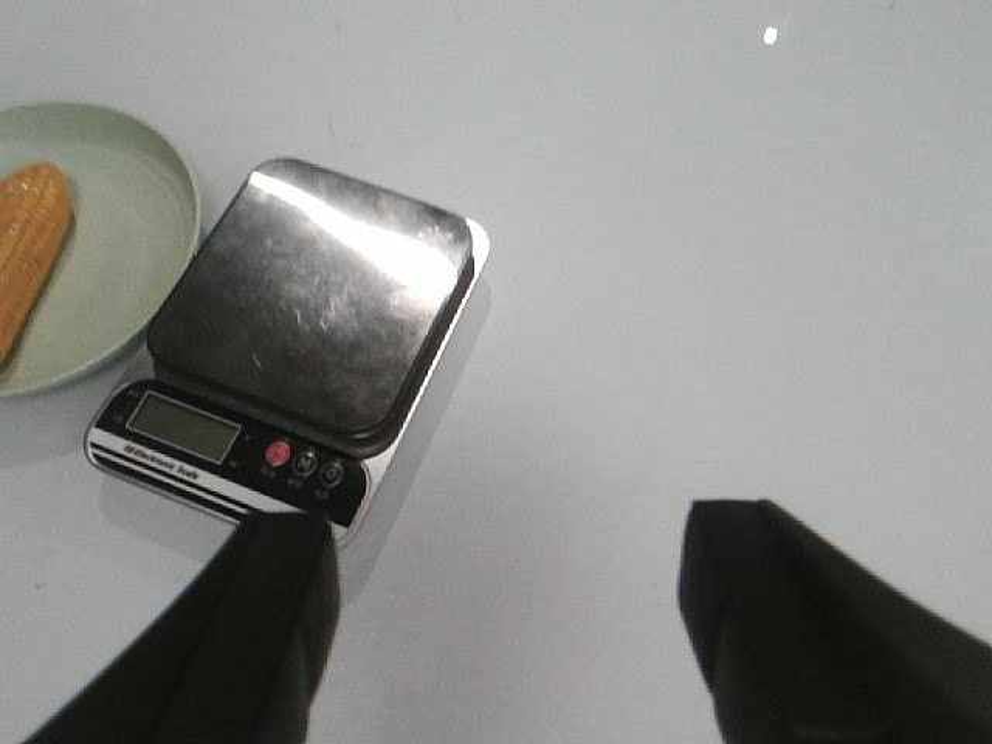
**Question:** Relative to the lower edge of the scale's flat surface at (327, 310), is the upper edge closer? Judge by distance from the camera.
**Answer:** Nope

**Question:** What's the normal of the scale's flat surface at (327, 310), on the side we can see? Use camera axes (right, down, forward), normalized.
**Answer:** [0.02, -0.43, -0.90]

